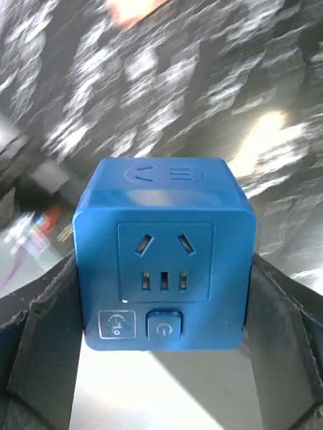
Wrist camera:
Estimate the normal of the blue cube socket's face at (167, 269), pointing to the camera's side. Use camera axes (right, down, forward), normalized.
[-0.01, 0.33, -0.95]
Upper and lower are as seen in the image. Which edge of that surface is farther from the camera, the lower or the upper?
the lower edge
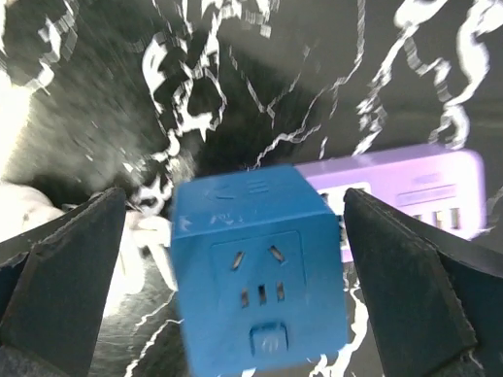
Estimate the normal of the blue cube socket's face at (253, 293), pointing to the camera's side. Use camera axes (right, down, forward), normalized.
[0.10, 0.25, -0.96]
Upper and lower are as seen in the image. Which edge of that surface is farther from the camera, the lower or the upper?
the lower edge
